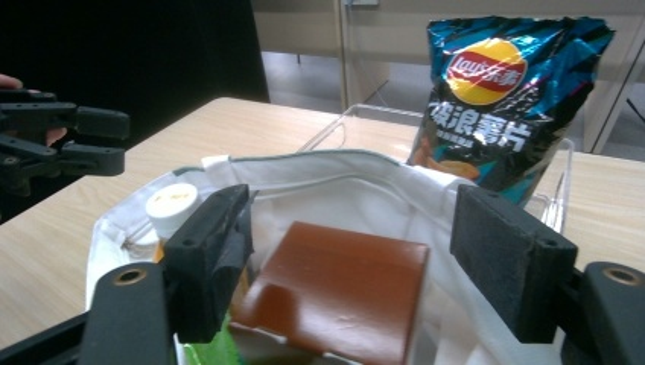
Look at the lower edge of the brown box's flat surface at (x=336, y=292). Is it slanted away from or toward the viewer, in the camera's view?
toward the viewer
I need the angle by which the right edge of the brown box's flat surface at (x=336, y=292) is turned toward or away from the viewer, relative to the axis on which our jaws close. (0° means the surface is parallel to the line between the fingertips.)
toward the viewer by 6 degrees
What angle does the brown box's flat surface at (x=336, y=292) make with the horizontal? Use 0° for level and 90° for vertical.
3 degrees
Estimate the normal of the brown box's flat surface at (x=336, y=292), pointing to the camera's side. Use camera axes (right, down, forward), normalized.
(-0.10, -0.80, -0.59)
